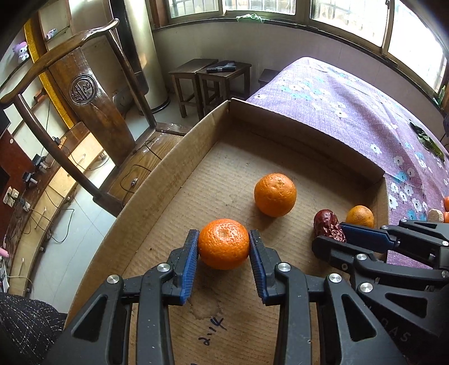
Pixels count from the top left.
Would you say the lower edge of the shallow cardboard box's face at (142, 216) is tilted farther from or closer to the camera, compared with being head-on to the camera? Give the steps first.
Normal (right, down, forward): x=0.86, y=0.30, z=-0.41
Result: farther from the camera
